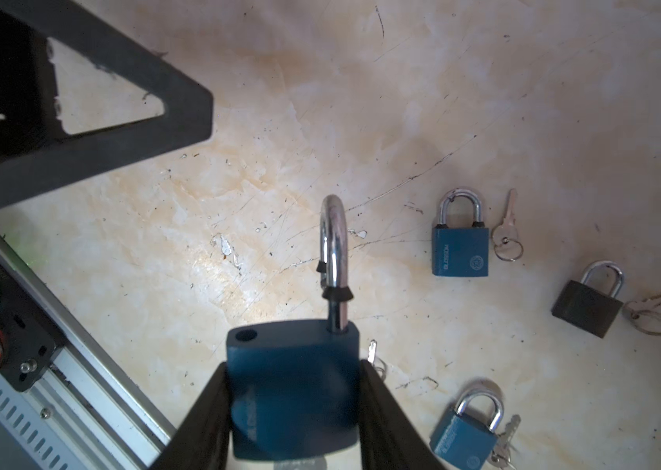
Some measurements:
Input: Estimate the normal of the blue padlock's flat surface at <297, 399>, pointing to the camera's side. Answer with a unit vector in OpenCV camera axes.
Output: x=0.23, y=0.10, z=-0.97
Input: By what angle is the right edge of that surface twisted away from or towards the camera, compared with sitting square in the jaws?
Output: away by 4°
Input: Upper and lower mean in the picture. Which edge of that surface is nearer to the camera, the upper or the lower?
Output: upper
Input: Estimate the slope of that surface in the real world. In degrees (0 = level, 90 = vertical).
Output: 12°
